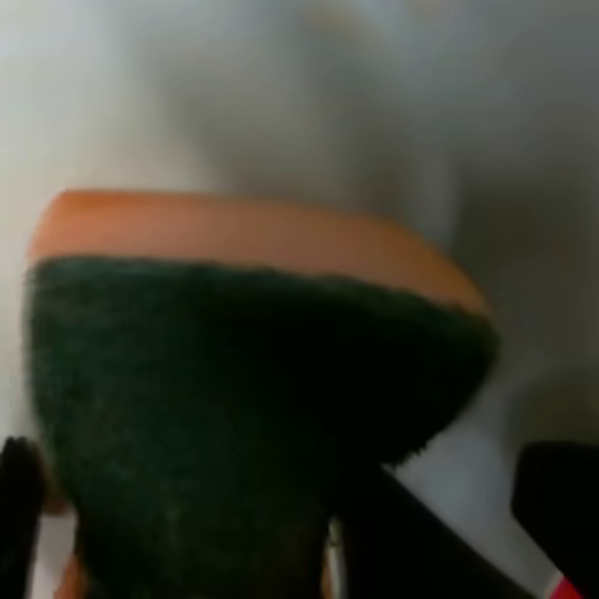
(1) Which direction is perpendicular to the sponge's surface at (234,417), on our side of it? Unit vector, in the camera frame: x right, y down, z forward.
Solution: (0.21, 0.33, -0.92)
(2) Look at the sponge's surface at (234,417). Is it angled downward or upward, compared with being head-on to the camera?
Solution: Down.
